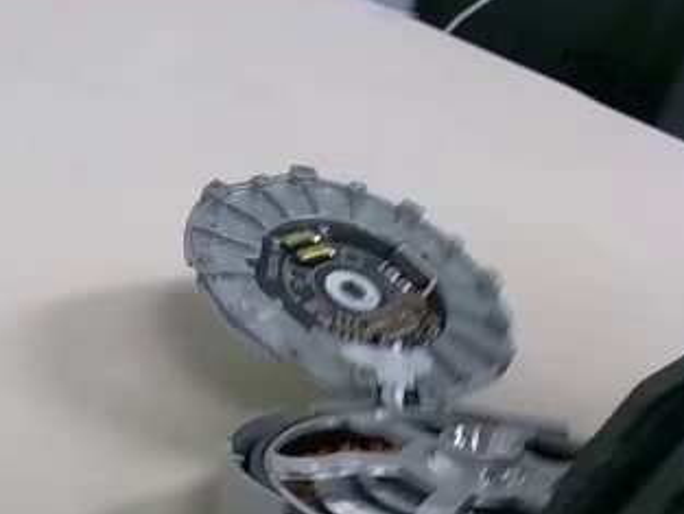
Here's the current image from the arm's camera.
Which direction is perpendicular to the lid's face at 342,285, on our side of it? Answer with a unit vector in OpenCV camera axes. [0.34, -0.78, -0.53]
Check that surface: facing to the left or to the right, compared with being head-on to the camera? Right.
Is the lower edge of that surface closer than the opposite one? Yes.
